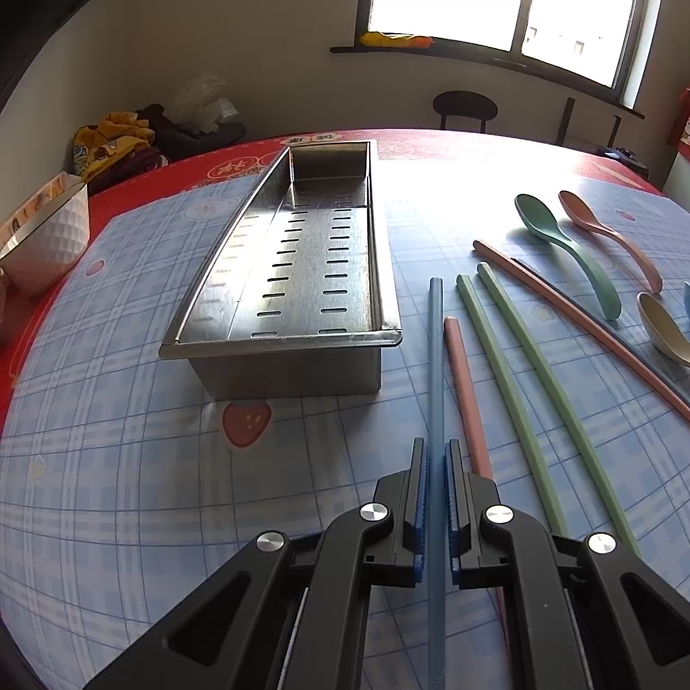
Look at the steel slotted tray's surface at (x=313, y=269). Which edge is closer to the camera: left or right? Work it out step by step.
Normal (right, down, forward): [-0.08, -0.67, -0.74]
Result: the right edge

